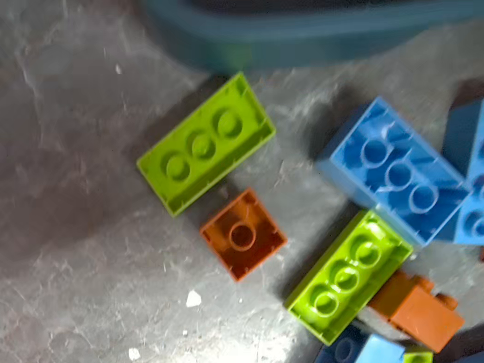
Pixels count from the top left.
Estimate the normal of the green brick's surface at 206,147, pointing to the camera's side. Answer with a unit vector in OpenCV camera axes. x=0.25, y=-0.05, z=-0.97
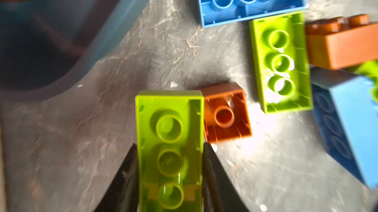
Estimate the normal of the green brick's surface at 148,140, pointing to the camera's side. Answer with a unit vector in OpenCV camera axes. x=0.05, y=0.31, z=-0.95
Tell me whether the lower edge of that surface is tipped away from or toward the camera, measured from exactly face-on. Away
